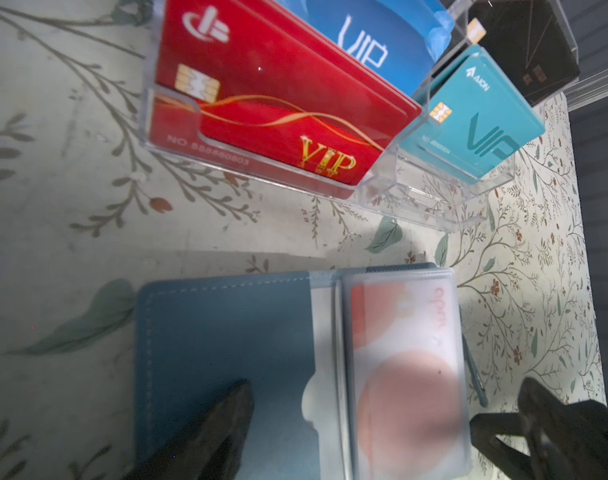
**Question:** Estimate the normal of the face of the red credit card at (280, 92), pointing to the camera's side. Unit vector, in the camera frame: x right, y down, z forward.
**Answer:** x=0.15, y=0.81, z=-0.57

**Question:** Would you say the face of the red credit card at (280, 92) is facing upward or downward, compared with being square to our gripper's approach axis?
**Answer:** downward

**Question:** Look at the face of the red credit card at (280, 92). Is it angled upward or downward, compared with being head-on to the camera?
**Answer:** downward

